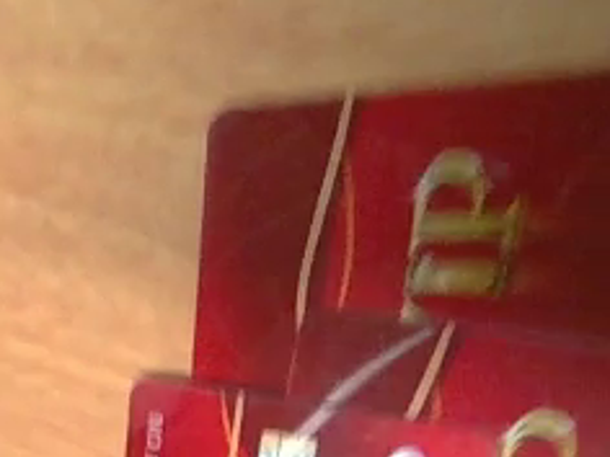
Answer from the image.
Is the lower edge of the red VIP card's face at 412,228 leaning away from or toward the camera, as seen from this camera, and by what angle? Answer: Away by 3°.
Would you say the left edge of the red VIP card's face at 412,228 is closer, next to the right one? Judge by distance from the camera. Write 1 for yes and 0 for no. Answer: 0
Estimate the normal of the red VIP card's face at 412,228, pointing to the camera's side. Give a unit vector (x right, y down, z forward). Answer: [-0.42, 0.04, -0.91]
